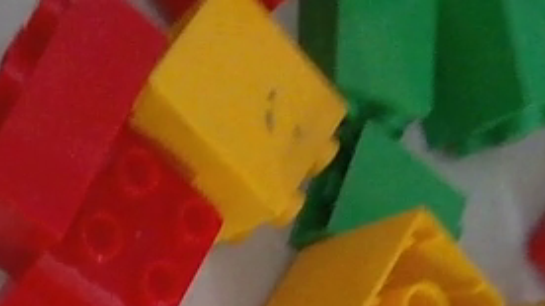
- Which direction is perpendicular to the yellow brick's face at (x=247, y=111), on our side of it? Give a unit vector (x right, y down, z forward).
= (0.59, -0.30, -0.75)
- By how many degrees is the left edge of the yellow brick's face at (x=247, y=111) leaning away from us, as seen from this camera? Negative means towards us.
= -37
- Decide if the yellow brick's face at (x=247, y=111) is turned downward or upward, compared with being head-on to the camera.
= up
